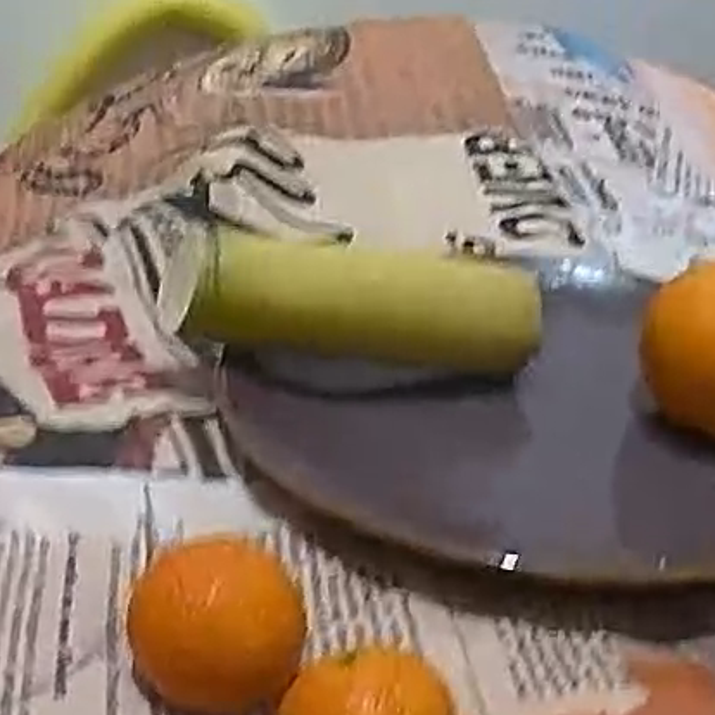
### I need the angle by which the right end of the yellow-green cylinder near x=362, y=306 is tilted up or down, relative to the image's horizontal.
Down by 8 degrees

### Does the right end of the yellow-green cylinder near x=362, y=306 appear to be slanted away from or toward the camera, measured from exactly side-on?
Away

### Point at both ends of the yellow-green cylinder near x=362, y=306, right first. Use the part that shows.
x=540, y=336 and x=184, y=285

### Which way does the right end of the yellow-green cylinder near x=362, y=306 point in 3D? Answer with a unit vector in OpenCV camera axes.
x=0.98, y=0.14, z=0.16

